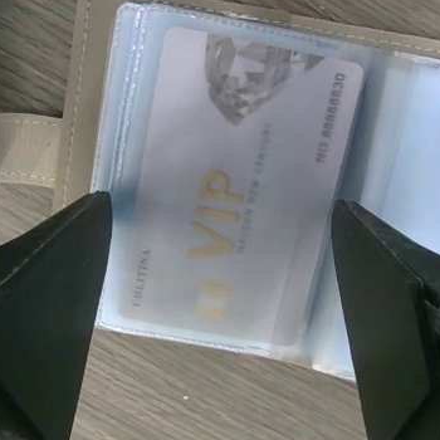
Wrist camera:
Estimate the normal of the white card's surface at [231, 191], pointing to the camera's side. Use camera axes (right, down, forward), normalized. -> x=-0.03, y=0.33, z=-0.94
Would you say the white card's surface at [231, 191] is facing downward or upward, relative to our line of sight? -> down
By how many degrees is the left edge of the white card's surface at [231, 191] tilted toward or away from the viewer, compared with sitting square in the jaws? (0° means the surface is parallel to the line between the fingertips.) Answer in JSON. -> {"direction": "away", "degrees": 1}
